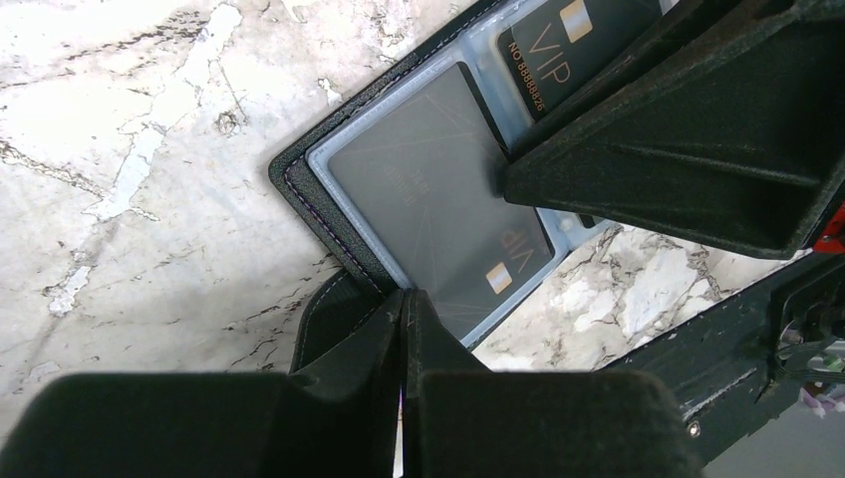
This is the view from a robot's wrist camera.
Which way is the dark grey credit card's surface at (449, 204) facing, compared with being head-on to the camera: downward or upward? down
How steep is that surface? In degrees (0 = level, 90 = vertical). 3°
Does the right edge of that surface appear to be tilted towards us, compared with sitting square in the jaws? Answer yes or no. no
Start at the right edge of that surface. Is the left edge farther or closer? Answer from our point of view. closer
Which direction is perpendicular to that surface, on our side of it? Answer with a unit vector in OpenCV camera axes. [0.39, 0.23, -0.89]
